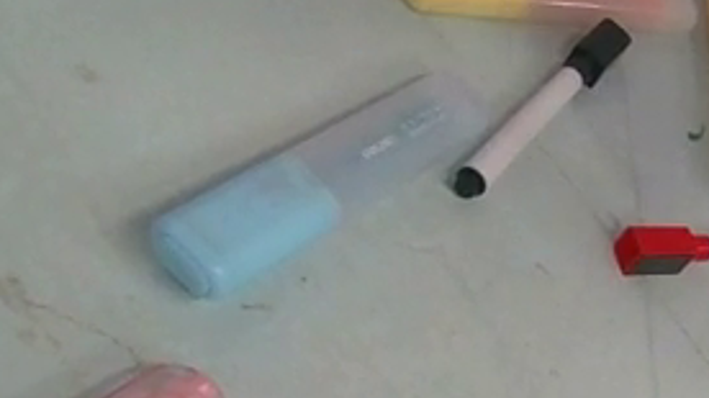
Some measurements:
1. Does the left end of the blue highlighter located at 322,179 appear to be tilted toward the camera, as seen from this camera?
Yes
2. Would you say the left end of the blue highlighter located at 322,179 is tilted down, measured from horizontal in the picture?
Yes
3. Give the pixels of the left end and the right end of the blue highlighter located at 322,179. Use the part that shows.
165,270 and 474,92
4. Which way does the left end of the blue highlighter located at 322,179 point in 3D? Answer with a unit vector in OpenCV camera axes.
x=-0.64, y=0.40, z=-0.66
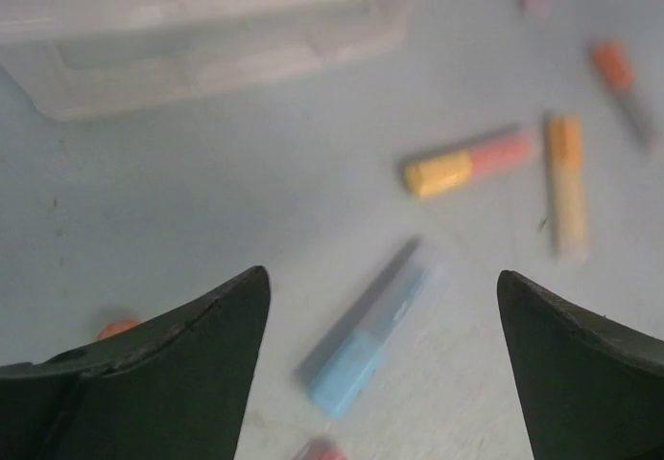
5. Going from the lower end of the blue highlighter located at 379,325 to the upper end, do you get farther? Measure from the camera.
Yes
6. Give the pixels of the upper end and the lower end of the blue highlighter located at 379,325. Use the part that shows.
432,248 and 321,408
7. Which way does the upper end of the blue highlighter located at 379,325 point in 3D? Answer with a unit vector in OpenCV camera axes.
x=0.60, y=-0.69, z=0.41
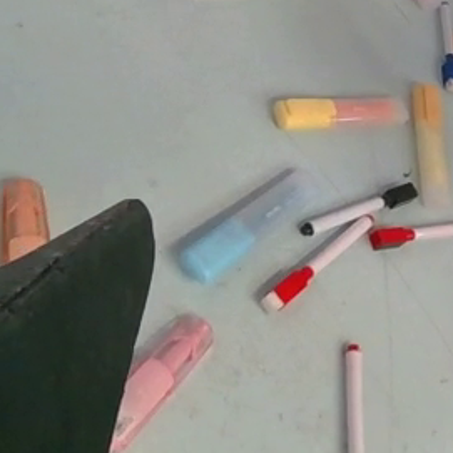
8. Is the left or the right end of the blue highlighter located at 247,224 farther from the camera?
The right end
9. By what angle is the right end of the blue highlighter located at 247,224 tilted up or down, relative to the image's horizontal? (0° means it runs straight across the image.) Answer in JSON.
{"direction": "up", "degrees": 37}
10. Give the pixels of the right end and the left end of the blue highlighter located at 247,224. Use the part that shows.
308,178 and 184,272
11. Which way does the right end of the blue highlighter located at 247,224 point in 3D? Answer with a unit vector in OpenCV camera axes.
x=0.65, y=-0.48, z=0.59
